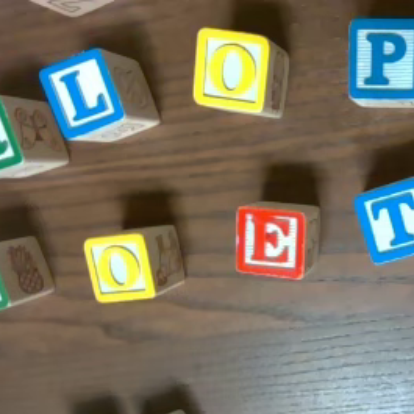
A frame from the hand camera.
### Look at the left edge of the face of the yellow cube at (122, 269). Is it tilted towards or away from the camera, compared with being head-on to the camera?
Away.

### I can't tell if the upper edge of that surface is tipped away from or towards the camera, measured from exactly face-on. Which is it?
Towards.

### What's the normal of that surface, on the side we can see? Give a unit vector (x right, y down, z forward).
[-0.40, 0.10, -0.91]

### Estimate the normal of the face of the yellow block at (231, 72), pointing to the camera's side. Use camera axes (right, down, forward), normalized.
[-0.39, 0.09, -0.92]

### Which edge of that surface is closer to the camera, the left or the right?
Right.

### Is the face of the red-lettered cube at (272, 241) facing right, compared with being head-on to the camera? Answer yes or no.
No.

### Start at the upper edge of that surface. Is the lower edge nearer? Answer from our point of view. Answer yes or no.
No.

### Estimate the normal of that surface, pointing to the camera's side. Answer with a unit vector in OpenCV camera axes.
[-0.40, 0.10, -0.91]

